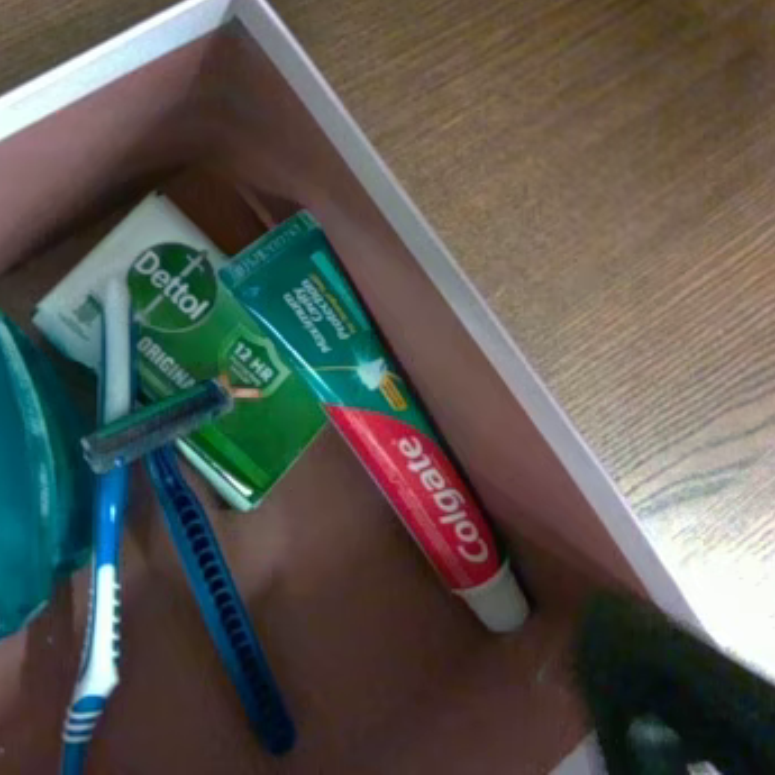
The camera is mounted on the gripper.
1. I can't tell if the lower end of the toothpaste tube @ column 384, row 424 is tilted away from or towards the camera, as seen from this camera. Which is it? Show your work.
Ends: lower column 516, row 627; upper column 263, row 237
Axis, upper to lower (right, down, forward): (0.52, 0.82, 0.23)
Result: Away
